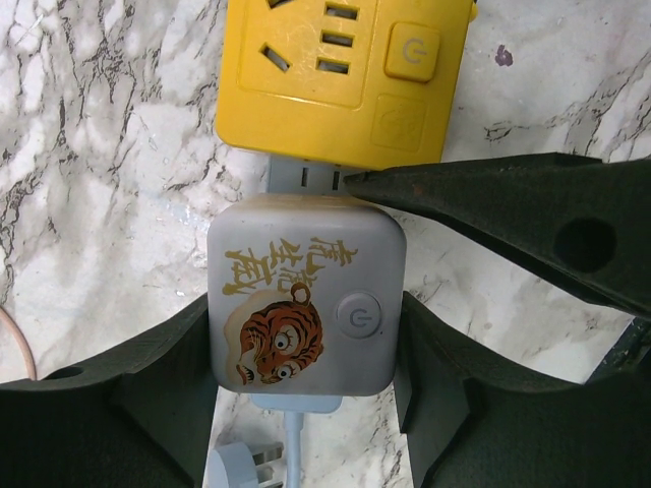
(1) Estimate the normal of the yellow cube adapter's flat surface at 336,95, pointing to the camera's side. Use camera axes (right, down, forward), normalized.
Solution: [0.00, 0.21, -0.98]
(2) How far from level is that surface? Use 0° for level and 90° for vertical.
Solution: 2°
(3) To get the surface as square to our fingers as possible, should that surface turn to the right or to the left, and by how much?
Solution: turn it 1° left
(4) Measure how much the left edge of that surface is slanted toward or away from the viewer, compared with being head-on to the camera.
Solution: 2° toward
